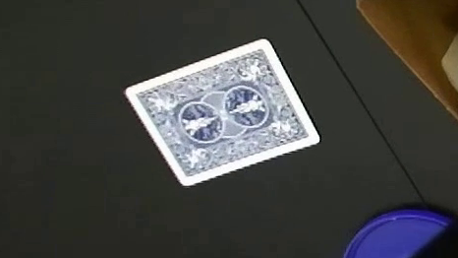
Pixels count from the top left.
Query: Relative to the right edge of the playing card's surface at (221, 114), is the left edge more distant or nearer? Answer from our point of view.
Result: more distant
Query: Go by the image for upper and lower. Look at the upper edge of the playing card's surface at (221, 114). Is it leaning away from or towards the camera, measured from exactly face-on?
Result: towards the camera
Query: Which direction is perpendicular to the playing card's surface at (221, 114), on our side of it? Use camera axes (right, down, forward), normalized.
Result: x=-0.44, y=0.42, z=-0.79
